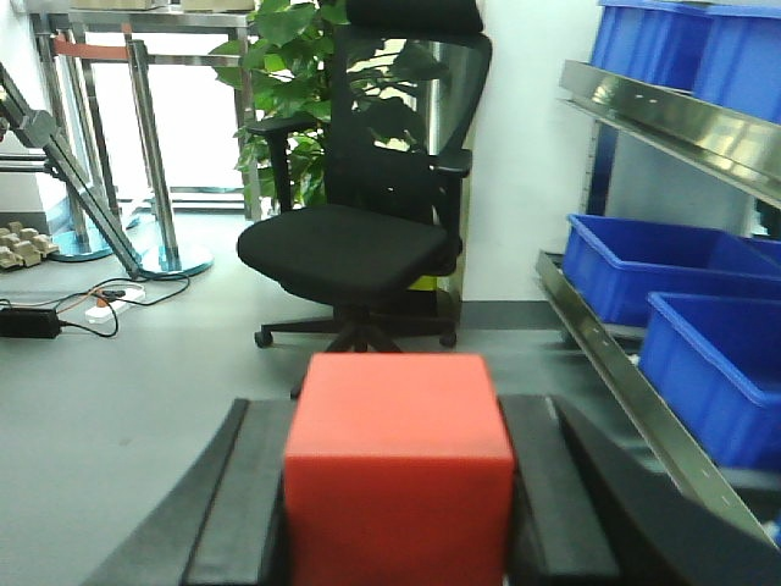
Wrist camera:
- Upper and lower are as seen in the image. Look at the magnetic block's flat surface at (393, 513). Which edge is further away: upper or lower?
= lower
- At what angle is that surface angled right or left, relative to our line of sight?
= right by 3 degrees
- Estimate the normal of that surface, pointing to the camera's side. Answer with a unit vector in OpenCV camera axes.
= [0.04, 0.35, -0.94]
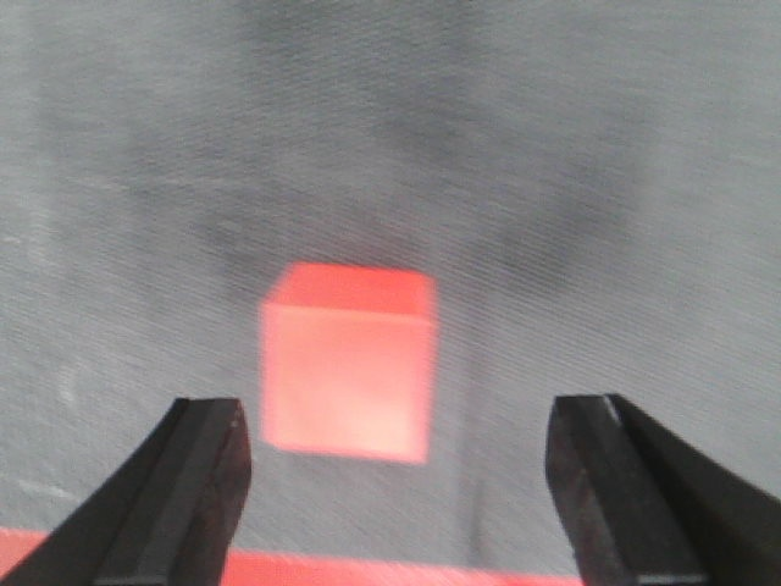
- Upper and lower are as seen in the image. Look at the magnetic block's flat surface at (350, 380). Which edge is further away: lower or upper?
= lower
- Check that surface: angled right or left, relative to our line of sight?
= left
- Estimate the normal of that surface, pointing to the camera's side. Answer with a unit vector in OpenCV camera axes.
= [-0.09, 0.28, -0.96]
